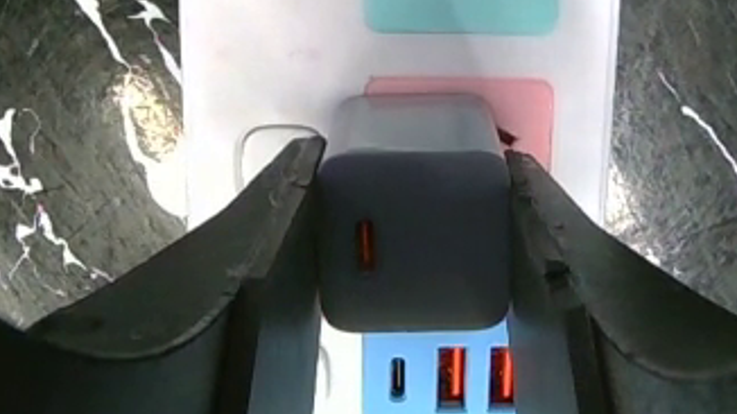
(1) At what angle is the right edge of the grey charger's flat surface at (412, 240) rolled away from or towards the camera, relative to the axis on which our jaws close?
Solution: 0 degrees
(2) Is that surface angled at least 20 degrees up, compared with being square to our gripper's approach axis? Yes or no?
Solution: Yes
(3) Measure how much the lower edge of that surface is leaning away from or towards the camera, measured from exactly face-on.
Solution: Away by 19 degrees
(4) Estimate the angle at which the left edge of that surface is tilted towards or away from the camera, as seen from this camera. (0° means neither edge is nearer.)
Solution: Away by 1 degree
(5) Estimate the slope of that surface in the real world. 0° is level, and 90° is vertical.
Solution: 4 degrees
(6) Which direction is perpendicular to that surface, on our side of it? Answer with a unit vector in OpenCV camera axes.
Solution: [-0.07, 0.29, -0.95]
